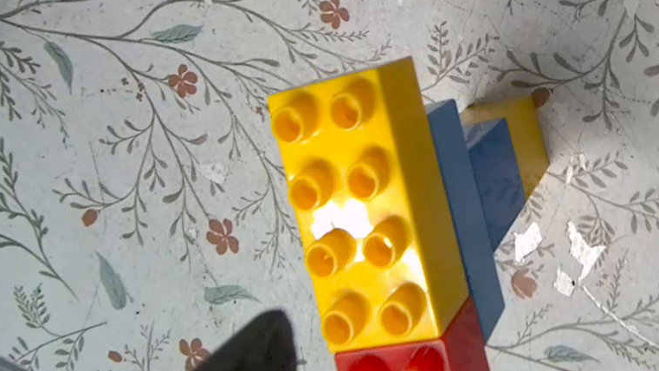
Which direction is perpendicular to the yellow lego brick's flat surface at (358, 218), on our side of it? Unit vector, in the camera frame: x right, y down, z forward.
x=-0.51, y=0.30, z=-0.81
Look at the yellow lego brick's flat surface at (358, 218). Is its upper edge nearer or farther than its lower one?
Nearer.
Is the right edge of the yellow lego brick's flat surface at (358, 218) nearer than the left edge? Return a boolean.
True
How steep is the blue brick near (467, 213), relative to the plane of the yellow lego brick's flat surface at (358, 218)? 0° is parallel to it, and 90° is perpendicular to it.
1°.
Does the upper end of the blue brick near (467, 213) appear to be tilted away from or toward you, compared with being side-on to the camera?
Toward.
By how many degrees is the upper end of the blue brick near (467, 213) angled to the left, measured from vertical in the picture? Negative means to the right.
14
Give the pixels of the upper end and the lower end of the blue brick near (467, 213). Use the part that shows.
(439, 101) and (496, 336)
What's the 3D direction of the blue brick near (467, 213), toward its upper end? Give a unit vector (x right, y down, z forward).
x=-0.29, y=-0.94, z=-0.18
